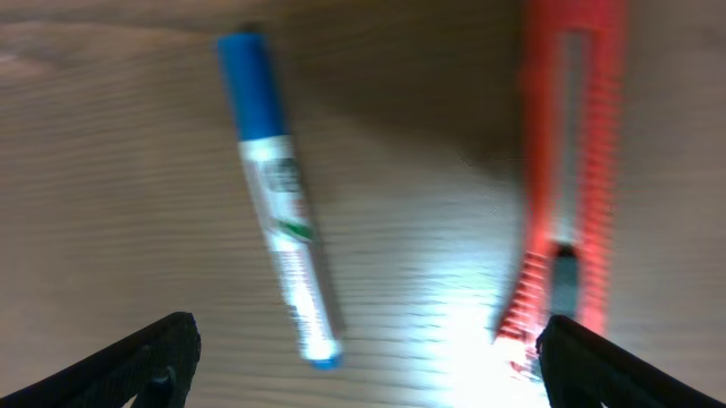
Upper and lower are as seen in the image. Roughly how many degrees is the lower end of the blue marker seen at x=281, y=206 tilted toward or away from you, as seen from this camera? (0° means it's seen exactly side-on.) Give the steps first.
Ends: lower x=325, y=371; upper x=236, y=34
Axis, upper to lower (right, down, forward): [0.22, 0.96, 0.18]
Result: 9 degrees away from me.
